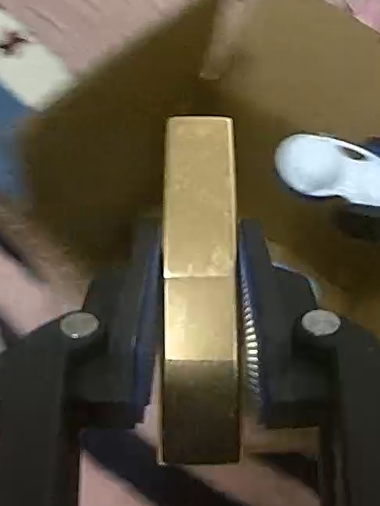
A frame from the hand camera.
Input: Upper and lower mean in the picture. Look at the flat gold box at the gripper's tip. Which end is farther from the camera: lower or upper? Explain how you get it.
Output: Ends: upper x=197, y=116; lower x=203, y=465
Axis, lower to upper (right, down, forward): (-0.01, -0.96, 0.26)
Result: The upper end
